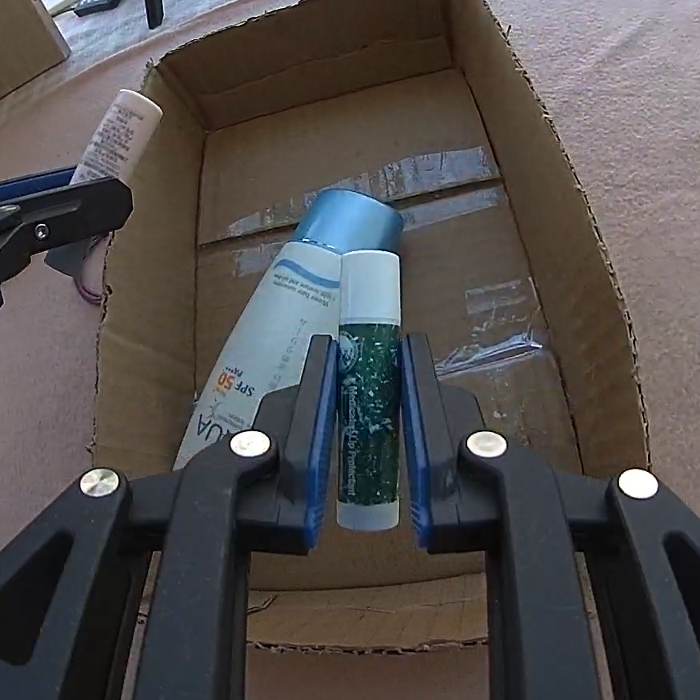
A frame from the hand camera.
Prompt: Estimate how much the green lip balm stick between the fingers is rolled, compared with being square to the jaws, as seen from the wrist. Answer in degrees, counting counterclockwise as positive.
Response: 1

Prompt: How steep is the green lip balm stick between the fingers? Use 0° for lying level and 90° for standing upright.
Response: 10 deg

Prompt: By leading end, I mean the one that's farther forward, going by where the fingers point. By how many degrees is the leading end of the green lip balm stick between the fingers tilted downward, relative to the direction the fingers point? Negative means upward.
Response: -56

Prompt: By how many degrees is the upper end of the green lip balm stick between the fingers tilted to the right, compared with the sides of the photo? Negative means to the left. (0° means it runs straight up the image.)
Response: -1

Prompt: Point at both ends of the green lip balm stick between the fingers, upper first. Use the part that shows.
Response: (366, 250) and (369, 530)

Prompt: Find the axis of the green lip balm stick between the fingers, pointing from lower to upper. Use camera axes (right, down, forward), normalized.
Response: (0.00, -1.00, 0.09)

